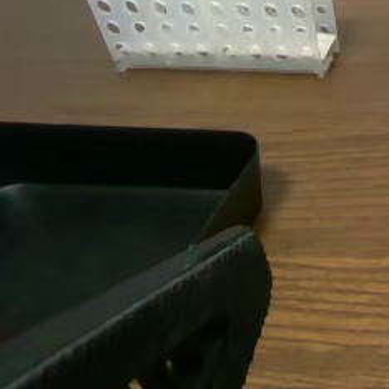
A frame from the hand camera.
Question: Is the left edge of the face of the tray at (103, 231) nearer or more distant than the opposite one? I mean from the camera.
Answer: More distant.

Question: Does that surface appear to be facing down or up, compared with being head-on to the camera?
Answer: Up.

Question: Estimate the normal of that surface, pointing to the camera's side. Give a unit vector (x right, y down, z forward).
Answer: x=-0.30, y=-0.73, z=-0.61

